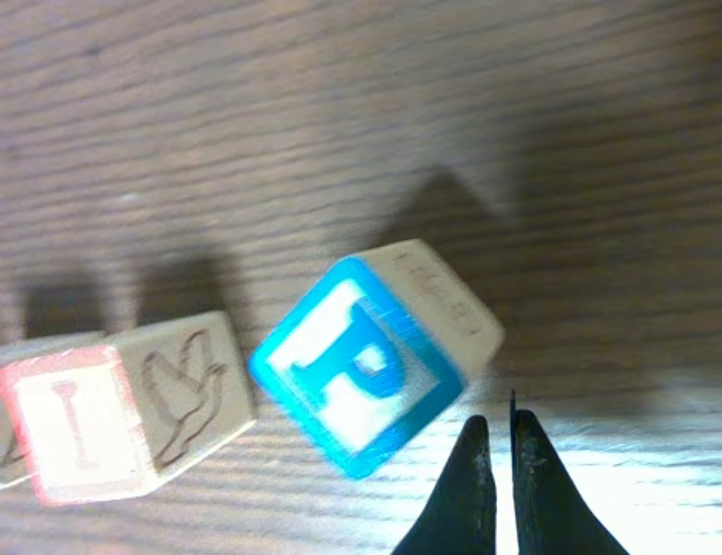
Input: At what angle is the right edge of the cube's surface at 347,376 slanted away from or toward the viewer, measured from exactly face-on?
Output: Toward by 27°
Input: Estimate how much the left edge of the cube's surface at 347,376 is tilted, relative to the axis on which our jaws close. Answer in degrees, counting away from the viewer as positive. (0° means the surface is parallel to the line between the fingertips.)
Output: 11
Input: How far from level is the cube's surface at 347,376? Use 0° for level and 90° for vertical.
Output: 5°
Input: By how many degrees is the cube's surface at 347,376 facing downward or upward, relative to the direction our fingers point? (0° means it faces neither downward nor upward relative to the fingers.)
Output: Up by 21°
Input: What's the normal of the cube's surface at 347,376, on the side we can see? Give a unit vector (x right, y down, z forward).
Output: (-0.43, 0.07, -0.90)
